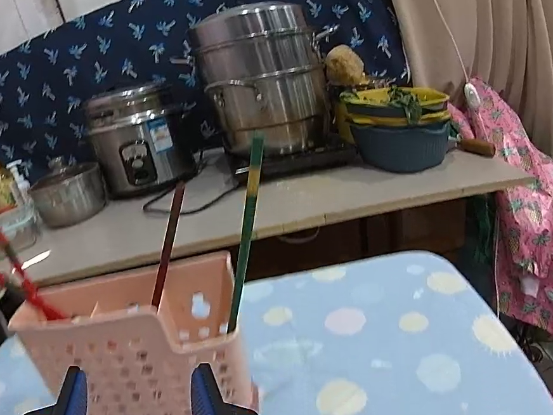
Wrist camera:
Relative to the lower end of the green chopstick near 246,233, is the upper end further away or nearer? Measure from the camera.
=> nearer
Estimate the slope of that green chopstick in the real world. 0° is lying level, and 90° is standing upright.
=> 71°
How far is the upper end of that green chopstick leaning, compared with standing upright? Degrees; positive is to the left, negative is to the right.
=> -19
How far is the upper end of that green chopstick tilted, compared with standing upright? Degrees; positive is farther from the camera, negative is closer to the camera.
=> -2
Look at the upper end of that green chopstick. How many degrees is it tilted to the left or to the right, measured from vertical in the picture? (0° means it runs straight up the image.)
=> right by 8°
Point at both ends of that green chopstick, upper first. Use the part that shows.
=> 258,133 and 230,333
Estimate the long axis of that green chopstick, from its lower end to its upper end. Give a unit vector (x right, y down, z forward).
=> x=0.16, y=-0.93, z=-0.33
